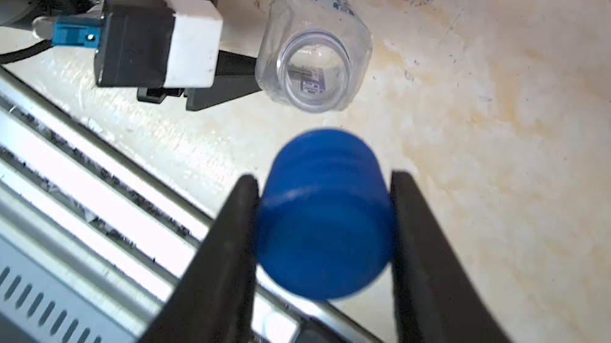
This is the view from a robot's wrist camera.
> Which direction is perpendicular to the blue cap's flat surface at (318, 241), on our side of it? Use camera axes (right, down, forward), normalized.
(-0.07, 0.64, -0.77)
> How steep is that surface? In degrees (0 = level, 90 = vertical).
26 degrees
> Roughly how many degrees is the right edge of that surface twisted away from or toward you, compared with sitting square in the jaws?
1 degree toward me
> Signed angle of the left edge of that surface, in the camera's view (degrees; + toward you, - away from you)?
-3
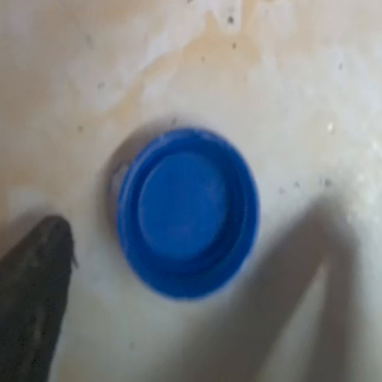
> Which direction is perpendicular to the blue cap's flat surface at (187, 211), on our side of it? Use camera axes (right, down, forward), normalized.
(0.09, 0.08, -0.99)
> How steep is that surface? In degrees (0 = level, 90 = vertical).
2 degrees
